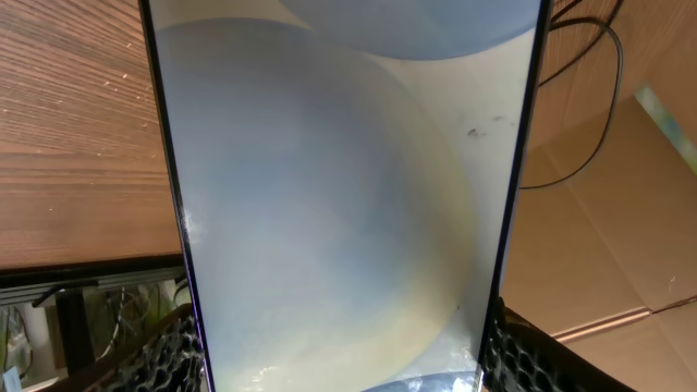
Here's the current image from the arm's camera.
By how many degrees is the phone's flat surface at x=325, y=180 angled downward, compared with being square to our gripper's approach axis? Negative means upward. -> -8
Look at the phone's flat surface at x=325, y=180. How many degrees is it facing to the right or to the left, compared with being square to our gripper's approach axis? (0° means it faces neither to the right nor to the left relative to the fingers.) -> Right by 2 deg.
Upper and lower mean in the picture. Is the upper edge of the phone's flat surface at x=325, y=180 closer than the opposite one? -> Yes.
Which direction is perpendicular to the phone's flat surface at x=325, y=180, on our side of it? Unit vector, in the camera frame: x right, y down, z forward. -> (0.03, 0.31, -0.95)
